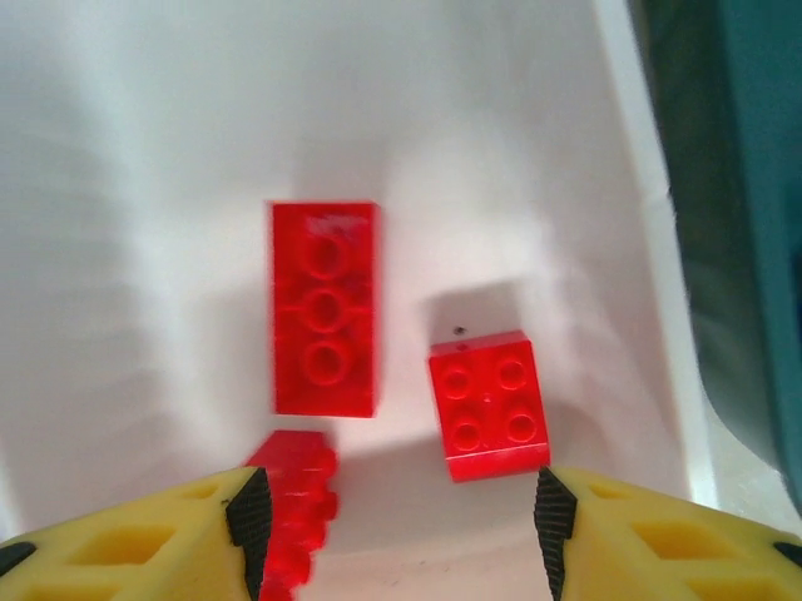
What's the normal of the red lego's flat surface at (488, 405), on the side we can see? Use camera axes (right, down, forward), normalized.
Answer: [-0.17, 0.09, -0.98]
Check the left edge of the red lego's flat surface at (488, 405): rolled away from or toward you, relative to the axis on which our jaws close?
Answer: away from me
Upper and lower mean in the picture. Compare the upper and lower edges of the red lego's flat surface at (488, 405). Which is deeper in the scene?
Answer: the lower edge
